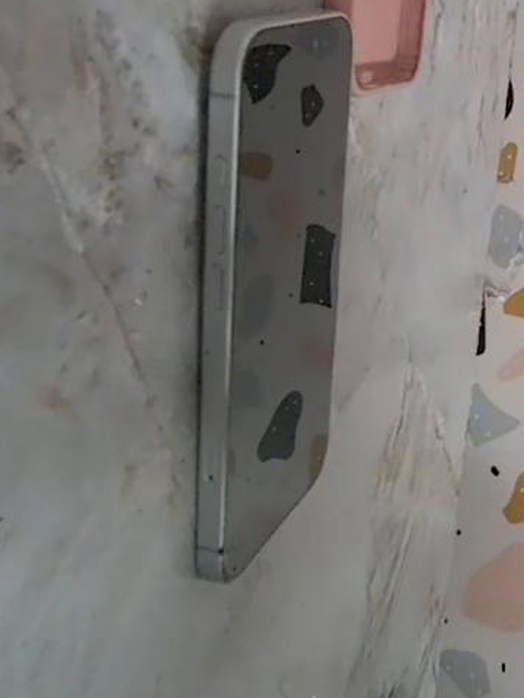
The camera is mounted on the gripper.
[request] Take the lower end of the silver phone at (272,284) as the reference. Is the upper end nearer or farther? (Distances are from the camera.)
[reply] nearer
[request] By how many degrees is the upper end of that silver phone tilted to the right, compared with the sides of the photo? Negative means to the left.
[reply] 2
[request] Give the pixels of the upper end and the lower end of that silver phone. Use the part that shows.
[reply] (282,7) and (261,576)
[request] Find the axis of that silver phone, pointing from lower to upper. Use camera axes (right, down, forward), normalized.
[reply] [0.01, -0.91, -0.40]
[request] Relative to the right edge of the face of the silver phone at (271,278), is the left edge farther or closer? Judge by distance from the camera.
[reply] closer
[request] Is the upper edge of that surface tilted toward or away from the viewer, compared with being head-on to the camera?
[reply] toward the viewer
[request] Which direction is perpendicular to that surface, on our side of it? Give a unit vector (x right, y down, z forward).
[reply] [0.90, 0.18, -0.41]
